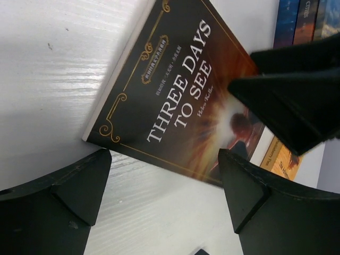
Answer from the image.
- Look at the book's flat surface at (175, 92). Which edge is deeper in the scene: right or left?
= the right edge
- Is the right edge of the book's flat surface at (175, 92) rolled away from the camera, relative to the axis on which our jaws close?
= yes
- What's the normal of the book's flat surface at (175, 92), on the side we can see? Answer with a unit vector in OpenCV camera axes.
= [0.63, 0.20, -0.75]
